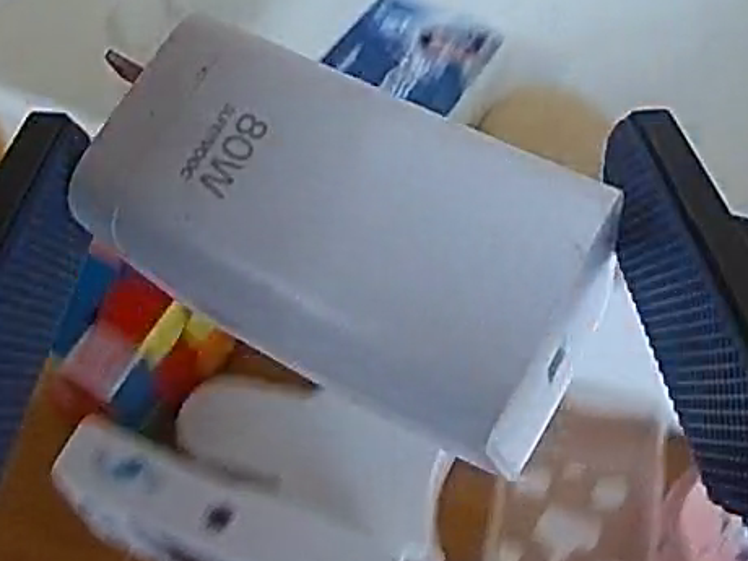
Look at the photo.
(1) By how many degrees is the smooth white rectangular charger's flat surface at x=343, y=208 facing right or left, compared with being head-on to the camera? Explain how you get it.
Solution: Normal (right, down, forward): x=-0.17, y=-0.30, z=-0.94
Result: Left by 12 deg.
